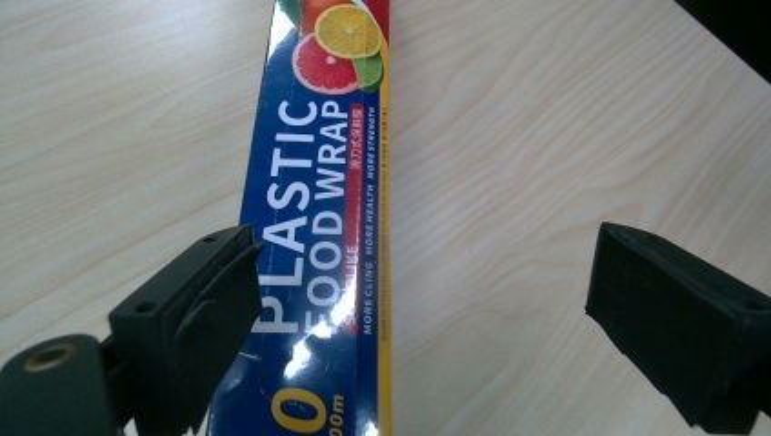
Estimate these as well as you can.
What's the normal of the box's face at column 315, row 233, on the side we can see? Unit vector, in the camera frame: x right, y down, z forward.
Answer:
[0.13, -0.38, -0.91]
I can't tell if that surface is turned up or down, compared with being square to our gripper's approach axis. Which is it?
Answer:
Up
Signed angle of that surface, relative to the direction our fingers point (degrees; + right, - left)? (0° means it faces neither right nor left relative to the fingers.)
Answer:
10
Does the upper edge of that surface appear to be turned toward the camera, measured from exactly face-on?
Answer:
No
